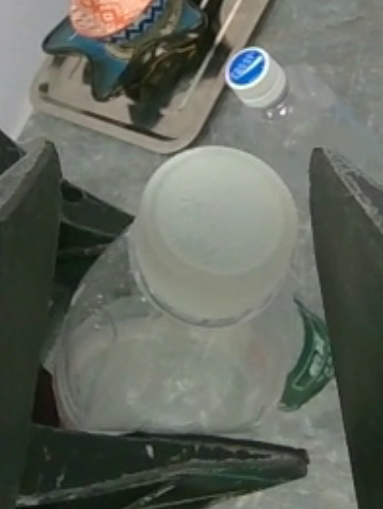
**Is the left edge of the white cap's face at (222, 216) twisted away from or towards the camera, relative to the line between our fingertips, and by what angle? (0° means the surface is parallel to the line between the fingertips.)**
0 degrees

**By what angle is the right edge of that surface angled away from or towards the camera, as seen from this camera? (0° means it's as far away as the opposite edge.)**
2 degrees away from the camera

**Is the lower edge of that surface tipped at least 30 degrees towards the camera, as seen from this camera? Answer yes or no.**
no

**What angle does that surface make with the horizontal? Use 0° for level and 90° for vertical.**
30 degrees

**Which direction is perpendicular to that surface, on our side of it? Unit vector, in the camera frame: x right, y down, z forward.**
(-0.01, -0.32, -0.95)

